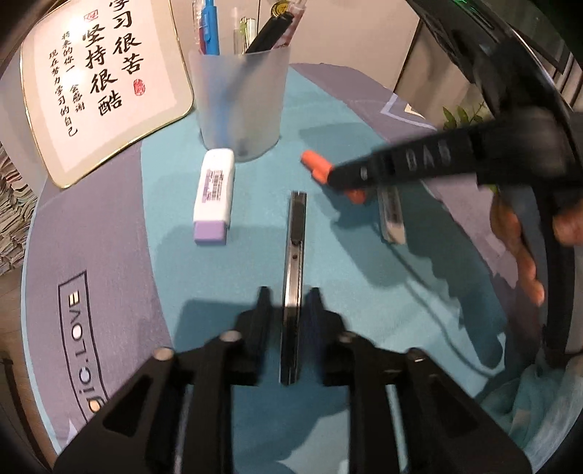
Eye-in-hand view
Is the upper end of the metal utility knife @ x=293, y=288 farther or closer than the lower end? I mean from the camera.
Farther
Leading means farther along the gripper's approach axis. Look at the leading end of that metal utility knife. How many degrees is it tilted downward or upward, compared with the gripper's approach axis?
Up by 49 degrees
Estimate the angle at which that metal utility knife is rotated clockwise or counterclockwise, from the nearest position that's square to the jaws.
CW by 3 degrees
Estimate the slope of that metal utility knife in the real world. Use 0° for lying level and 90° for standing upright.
4 degrees
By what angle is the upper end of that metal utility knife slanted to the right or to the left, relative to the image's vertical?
Right by 3 degrees
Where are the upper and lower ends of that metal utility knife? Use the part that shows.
x=297, y=190 and x=288, y=385
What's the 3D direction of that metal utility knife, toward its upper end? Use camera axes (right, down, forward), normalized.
(0.05, -0.90, 0.44)
